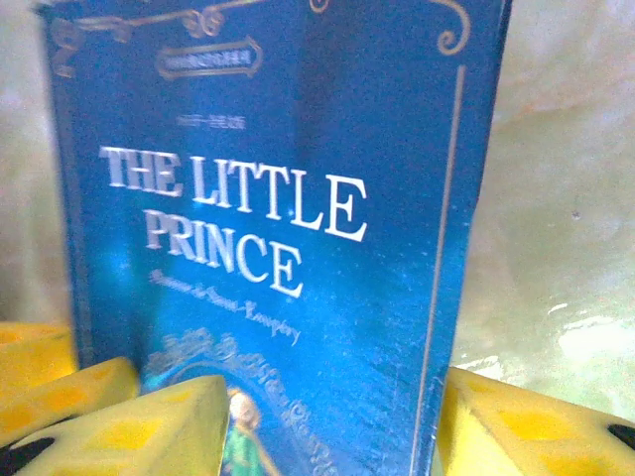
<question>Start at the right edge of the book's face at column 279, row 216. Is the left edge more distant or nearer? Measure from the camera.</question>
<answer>more distant</answer>
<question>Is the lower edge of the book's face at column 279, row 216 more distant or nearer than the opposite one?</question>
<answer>more distant</answer>
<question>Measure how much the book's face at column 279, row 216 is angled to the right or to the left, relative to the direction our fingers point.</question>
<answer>to the left by 30°</answer>
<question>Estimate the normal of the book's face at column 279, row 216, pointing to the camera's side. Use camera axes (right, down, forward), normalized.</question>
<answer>(-0.50, 0.16, -0.85)</answer>
